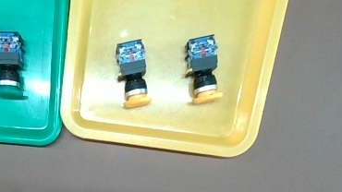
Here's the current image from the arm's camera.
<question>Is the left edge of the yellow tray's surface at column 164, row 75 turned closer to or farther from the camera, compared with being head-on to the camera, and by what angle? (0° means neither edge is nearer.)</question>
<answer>closer by 8°</answer>
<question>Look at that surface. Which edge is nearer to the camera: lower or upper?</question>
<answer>lower</answer>
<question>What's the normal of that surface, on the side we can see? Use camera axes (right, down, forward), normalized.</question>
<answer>x=0.16, y=-0.10, z=-0.98</answer>
